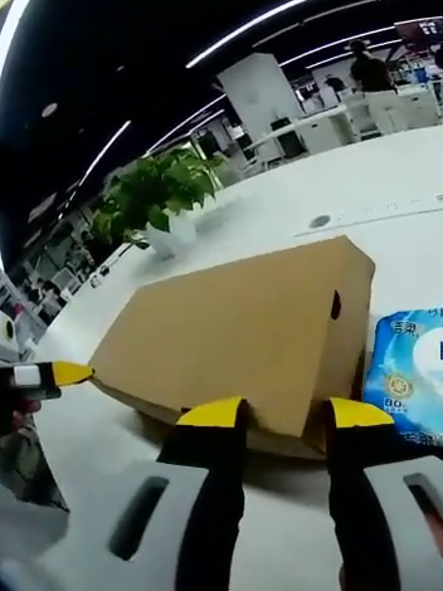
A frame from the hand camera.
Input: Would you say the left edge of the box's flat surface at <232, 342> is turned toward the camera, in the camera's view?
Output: nope
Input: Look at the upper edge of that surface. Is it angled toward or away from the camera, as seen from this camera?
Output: away from the camera
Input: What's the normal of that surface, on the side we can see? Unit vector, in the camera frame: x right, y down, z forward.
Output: [-0.57, -0.65, -0.50]
